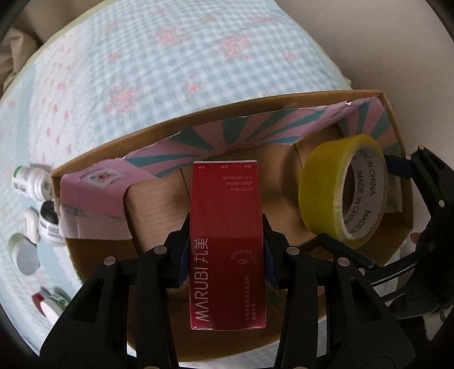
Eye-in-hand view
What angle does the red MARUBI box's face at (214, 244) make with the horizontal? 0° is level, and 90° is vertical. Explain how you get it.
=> Normal (right, down, forward): x=0.04, y=-0.31, z=-0.95
Up: x=0.07, y=0.00, z=-1.00
Result: 18°.
